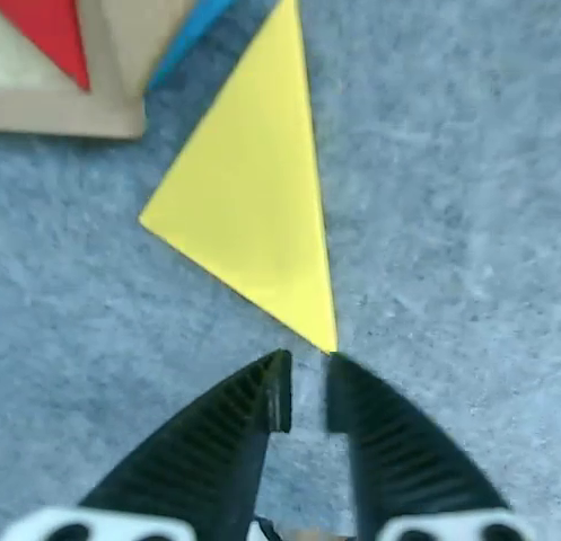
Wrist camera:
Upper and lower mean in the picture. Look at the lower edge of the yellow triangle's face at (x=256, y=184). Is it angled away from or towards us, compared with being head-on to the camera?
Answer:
away
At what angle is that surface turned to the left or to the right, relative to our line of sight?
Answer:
left by 11°
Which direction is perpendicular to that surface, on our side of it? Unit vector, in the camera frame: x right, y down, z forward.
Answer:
(-0.14, 0.47, -0.87)
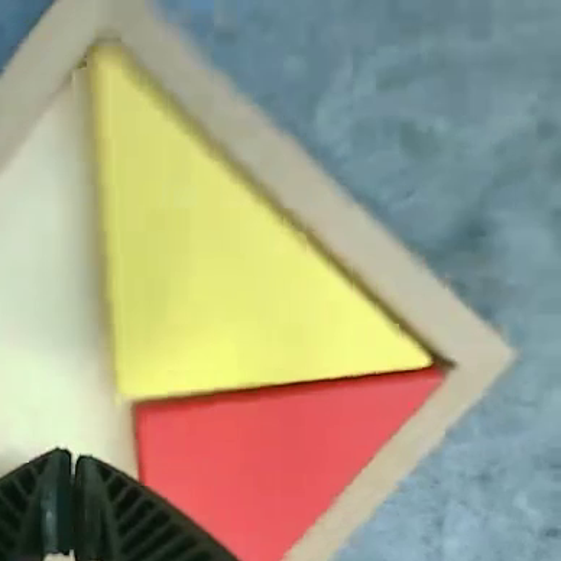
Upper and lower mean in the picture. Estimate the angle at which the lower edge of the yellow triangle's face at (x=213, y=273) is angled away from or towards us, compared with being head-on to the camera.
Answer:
away by 6°
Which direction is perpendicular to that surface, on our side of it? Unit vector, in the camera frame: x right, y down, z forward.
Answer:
(0.30, 0.12, -0.95)
